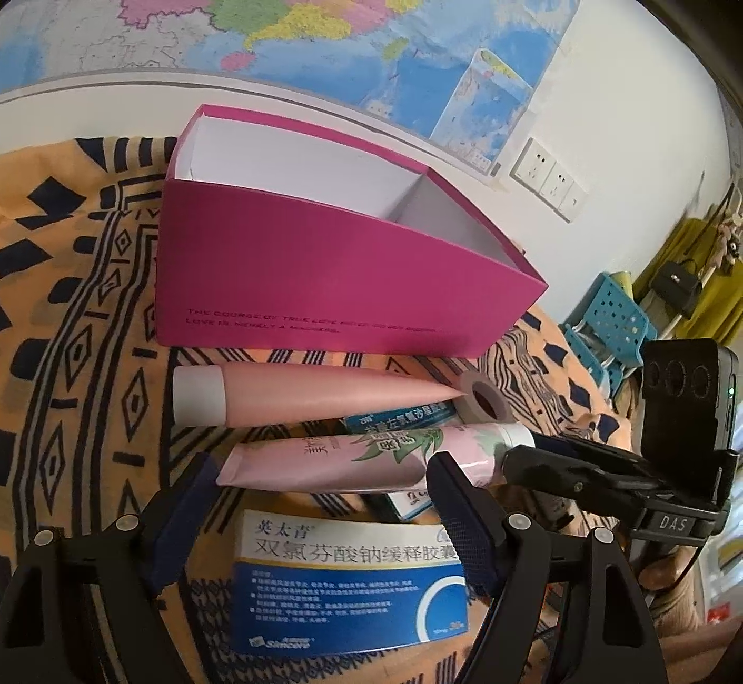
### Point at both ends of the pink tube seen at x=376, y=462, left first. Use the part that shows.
x=216, y=469 and x=533, y=439

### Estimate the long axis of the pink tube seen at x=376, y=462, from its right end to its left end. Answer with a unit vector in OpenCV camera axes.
x=-0.95, y=-0.01, z=-0.31

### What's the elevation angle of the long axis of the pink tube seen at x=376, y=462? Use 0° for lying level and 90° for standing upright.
13°

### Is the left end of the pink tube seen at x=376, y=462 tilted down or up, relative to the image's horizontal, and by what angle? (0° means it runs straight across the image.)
down by 5°

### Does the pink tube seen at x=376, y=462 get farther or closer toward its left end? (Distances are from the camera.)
closer

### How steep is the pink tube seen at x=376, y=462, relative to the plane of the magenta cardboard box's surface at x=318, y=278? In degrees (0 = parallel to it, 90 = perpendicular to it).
8°

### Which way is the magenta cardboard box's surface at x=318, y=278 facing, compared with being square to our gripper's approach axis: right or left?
right

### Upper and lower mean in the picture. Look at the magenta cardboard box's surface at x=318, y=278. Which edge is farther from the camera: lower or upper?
lower

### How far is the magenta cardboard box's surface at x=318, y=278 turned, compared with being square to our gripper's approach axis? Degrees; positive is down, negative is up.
42

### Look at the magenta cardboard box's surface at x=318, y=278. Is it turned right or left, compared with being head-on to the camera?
right

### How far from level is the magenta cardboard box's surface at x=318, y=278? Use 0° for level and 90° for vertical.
86°

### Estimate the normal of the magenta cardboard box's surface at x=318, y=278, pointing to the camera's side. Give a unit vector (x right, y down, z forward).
x=0.31, y=0.78, z=-0.55

